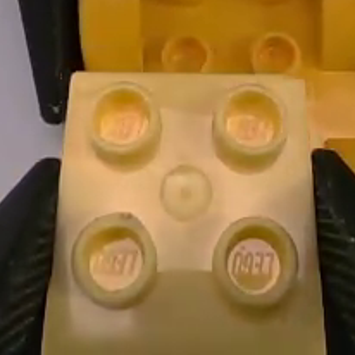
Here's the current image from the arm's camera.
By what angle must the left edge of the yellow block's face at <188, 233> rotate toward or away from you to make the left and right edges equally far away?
turn it toward me by 3 degrees
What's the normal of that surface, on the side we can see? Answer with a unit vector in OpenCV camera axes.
(-0.07, -0.15, -0.99)
